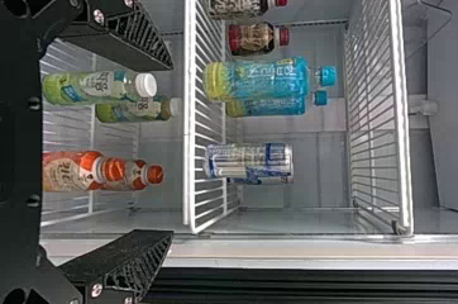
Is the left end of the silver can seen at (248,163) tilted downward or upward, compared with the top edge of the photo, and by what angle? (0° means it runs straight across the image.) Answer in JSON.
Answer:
{"direction": "up", "degrees": 2}
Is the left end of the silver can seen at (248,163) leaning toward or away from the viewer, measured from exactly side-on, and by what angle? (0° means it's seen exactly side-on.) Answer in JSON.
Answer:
{"direction": "away", "degrees": 7}
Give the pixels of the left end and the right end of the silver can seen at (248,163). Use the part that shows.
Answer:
(202,161) and (293,165)
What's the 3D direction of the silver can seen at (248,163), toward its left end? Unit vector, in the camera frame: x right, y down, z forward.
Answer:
(-0.98, -0.04, 0.20)
